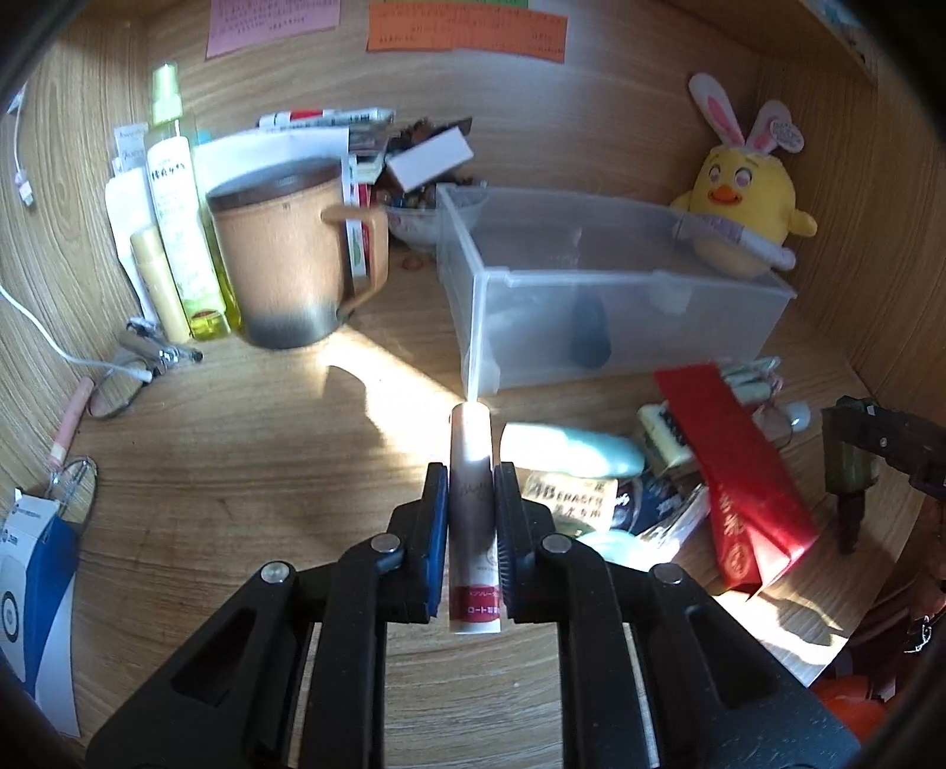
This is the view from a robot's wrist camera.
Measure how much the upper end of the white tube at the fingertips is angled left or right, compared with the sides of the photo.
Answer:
left by 2°
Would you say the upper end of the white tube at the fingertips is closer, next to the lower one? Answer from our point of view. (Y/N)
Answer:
N
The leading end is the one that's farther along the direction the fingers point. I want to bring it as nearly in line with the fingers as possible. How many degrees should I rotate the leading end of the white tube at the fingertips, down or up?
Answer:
turn it down by 38°
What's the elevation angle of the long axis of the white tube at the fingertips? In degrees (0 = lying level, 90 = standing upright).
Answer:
9°
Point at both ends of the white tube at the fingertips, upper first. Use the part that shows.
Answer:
(468, 402) and (476, 633)
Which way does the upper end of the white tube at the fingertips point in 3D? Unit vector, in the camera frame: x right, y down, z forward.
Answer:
(-0.03, -0.81, 0.59)
